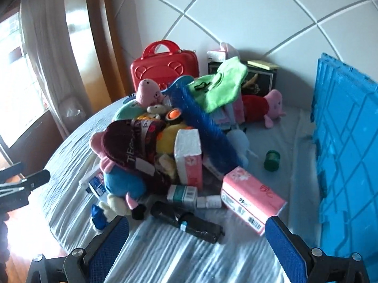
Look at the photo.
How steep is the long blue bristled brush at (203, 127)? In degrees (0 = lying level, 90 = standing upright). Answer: 22°
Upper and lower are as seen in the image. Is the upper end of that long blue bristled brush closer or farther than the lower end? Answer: farther
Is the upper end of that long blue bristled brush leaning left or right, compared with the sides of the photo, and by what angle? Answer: left by 36°
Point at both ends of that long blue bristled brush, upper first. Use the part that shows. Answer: (170, 83) and (235, 173)
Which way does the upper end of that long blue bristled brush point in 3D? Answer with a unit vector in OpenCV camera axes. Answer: [-0.48, -0.76, 0.45]
